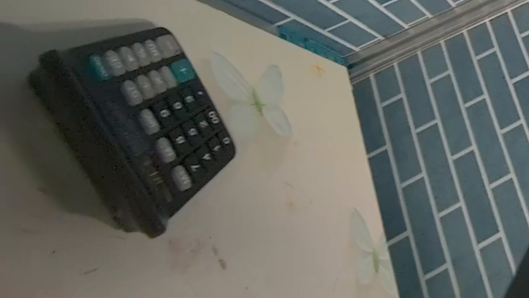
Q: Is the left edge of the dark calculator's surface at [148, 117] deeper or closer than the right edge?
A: Closer
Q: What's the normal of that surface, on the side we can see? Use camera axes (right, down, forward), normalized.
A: [0.83, -0.40, -0.39]
